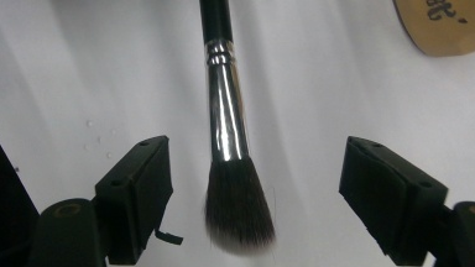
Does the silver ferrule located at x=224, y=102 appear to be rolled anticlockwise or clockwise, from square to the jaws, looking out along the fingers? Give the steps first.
Ends: upper x=216, y=39; lower x=232, y=160
Axis, lower to upper (right, down, forward): (-0.13, -0.98, 0.13)
Fingers: (-0.01, -0.26, 0.97)
Result: anticlockwise
